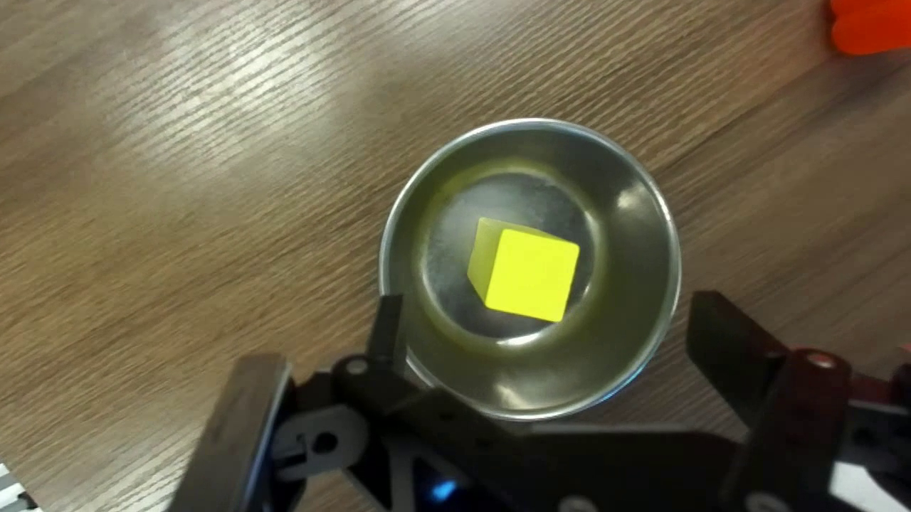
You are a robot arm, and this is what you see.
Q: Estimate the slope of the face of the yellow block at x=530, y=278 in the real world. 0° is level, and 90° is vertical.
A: 2 degrees
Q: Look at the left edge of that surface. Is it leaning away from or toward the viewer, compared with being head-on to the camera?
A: toward
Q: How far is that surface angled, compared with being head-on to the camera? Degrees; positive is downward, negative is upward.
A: 14
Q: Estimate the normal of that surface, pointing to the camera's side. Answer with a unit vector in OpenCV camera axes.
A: (0.08, 0.19, -0.98)
